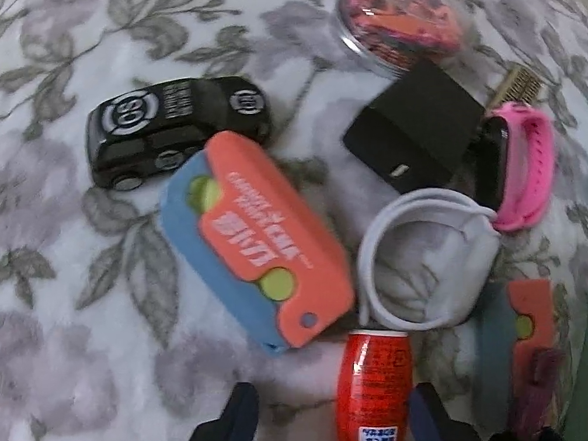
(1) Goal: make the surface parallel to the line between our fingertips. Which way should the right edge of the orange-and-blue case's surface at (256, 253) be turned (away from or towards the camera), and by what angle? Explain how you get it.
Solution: Normal (right, down, forward): (0.01, -0.06, -1.00)
Line between the fingertips: (1.00, 0.00, -0.09)
Result: Turn it towards the camera by 6 degrees
